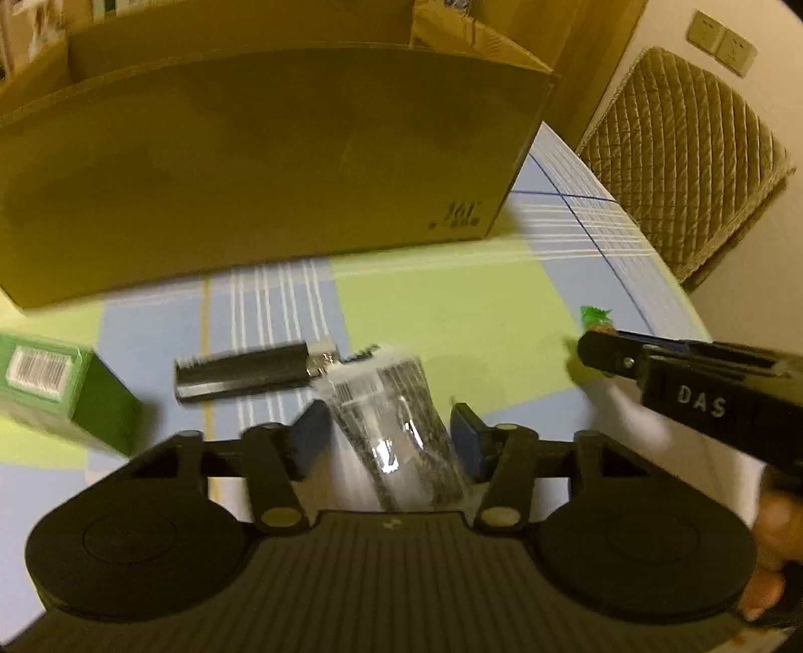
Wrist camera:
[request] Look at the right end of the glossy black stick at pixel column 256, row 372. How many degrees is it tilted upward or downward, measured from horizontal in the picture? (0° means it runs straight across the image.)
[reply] Upward by 10°.
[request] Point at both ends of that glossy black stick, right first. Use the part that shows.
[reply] column 339, row 357 and column 173, row 387
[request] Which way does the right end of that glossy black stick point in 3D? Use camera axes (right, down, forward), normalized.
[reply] x=0.92, y=-0.17, z=0.36
